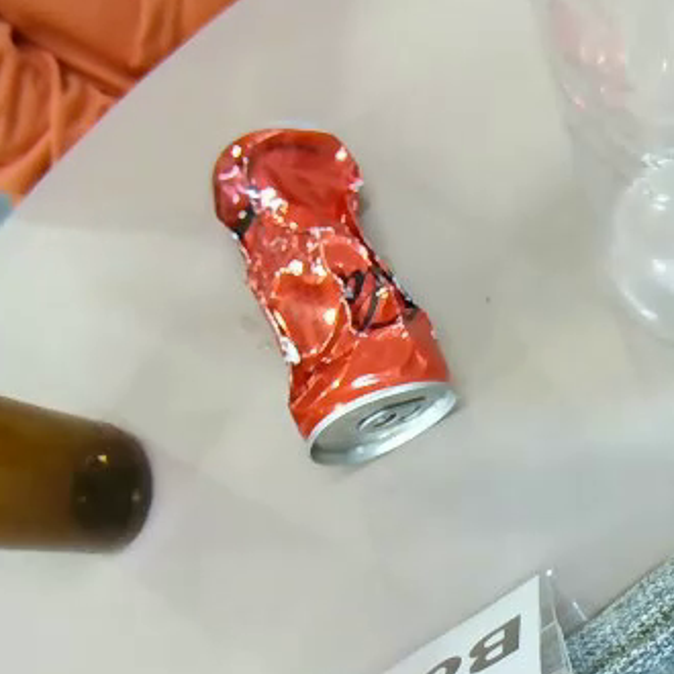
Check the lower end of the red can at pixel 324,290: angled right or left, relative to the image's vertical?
Right
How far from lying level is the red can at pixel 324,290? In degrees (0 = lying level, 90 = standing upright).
6 degrees
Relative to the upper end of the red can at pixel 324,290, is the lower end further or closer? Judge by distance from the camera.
Closer
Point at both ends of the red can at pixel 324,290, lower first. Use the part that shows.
395,449 and 257,129
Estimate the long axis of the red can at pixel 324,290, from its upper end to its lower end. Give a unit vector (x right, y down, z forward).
[0.35, 0.78, -0.52]
